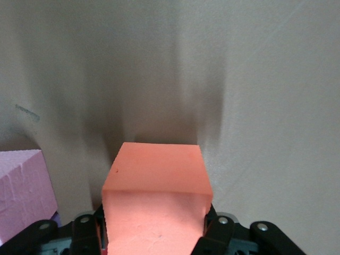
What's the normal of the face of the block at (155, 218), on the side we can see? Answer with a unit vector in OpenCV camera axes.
x=0.02, y=0.34, z=-0.94
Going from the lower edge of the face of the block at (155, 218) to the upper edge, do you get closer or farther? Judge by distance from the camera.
closer
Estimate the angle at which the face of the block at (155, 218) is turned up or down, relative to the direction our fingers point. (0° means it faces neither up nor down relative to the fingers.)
down by 16 degrees
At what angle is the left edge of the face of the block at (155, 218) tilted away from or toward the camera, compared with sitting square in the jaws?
toward by 1 degree
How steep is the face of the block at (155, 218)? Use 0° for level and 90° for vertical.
2 degrees
